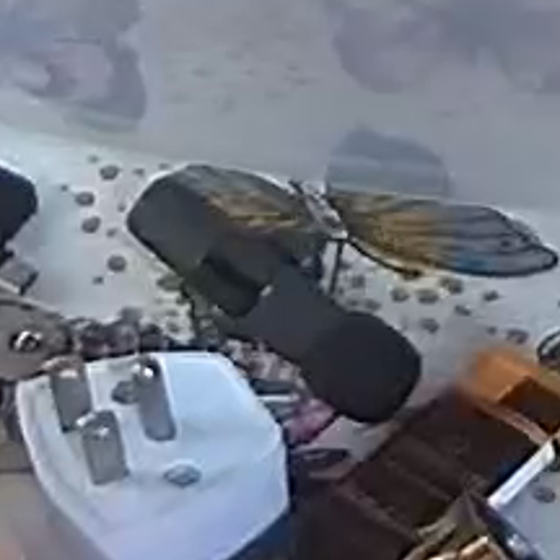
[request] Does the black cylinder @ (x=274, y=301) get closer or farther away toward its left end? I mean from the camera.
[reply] Farther away
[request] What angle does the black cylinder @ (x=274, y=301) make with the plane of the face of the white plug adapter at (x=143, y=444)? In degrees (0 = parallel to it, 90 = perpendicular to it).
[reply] 10°
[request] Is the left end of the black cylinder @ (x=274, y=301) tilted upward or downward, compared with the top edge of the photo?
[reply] Up
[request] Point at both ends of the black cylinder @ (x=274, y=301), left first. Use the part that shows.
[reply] (x=142, y=196) and (x=410, y=401)
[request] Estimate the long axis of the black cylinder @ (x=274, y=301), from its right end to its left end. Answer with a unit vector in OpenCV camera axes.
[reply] (-0.73, -0.59, 0.34)
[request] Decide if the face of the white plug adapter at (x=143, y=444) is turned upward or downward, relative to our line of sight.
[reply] Up
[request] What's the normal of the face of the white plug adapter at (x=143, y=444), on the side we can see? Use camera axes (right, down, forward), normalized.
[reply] (-0.04, -0.66, -0.75)
